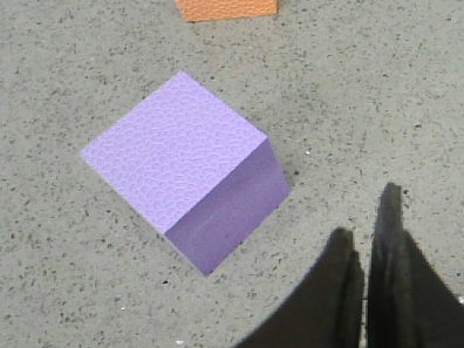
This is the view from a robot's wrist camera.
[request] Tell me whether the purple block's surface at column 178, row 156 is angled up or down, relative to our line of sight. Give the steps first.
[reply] Normal (right, down, forward): (-0.25, -0.45, -0.85)
Result: Up.
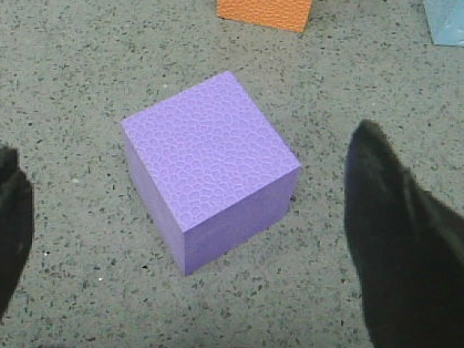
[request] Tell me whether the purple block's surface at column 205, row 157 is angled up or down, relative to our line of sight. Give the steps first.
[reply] Normal (right, down, forward): (0.07, -0.44, -0.90)
Result: Up.
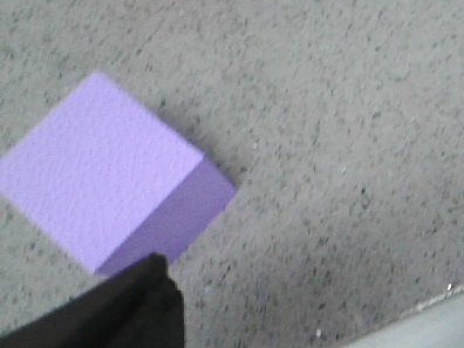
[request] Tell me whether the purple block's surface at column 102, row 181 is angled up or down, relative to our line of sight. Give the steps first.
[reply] Normal (right, down, forward): (-0.22, -0.28, -0.94)
Result: Up.
